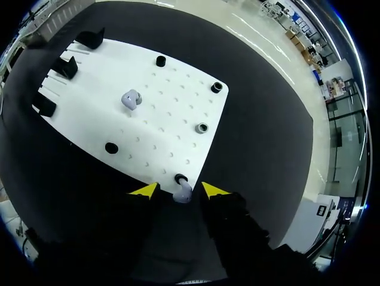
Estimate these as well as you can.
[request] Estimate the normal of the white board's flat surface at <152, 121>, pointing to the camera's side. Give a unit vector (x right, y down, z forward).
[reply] (0.28, -0.06, -0.96)
